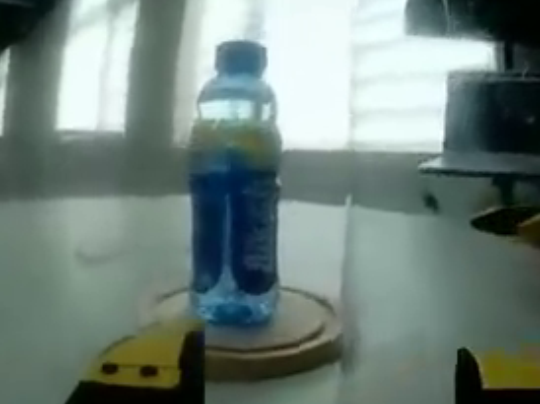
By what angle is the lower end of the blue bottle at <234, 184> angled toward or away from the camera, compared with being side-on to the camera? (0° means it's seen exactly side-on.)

2° away.

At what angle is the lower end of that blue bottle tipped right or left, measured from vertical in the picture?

2° left.

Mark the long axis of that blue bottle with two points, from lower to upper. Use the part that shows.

<233, 326> and <244, 41>

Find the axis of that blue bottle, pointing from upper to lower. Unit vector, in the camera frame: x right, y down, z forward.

x=-0.04, y=1.00, z=0.07

